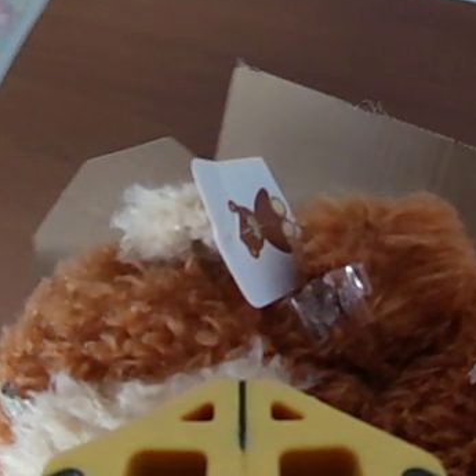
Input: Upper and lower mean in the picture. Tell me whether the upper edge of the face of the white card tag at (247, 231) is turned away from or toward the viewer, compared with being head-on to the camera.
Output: Away from the viewer
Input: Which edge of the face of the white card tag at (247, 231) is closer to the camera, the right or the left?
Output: The left edge
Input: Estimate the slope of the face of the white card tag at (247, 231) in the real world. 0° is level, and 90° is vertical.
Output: 57 deg
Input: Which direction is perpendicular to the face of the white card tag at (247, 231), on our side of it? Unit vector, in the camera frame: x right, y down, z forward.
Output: (0.61, -0.46, -0.65)
